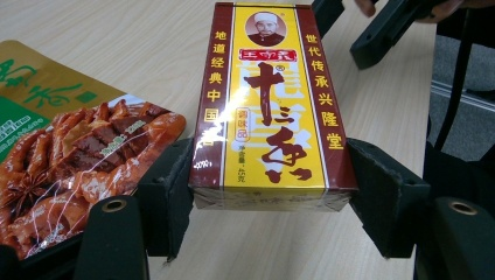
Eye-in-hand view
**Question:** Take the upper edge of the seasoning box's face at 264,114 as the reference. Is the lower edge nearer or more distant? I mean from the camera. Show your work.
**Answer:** Normal (right, down, forward): (0.04, -0.56, -0.83)
Result: nearer

